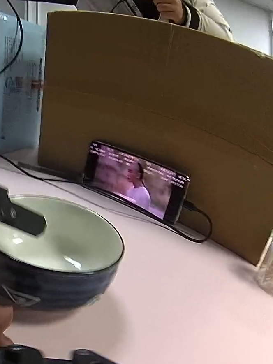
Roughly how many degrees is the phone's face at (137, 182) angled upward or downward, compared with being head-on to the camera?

0 degrees

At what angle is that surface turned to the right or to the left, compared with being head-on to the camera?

14 degrees to the left

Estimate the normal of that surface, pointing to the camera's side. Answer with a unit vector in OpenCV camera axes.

(-0.25, 0.00, -0.97)

